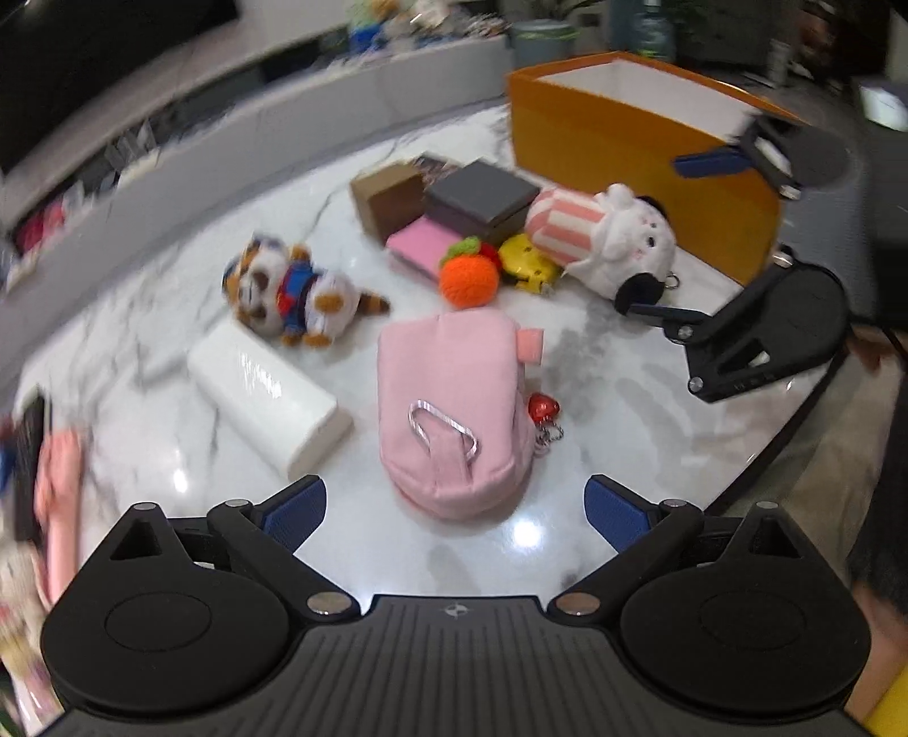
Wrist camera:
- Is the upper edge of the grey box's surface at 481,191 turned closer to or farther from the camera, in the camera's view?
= farther from the camera
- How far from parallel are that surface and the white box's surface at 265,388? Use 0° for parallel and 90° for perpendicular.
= 7°
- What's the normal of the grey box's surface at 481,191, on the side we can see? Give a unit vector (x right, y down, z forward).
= (-0.02, -0.51, -0.86)
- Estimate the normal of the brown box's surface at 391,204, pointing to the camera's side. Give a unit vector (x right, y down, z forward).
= (0.58, 0.55, -0.61)
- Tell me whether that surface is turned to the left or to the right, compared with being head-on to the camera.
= to the right
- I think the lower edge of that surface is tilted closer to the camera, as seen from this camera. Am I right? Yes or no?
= no
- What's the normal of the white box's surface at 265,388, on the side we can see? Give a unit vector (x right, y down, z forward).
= (-0.14, -0.52, -0.84)
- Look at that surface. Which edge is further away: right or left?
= the left edge
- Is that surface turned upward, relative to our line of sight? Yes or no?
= yes
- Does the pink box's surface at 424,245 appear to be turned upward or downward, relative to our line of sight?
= upward
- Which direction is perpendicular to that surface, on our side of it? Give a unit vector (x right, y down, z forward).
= (-0.02, -0.57, -0.82)
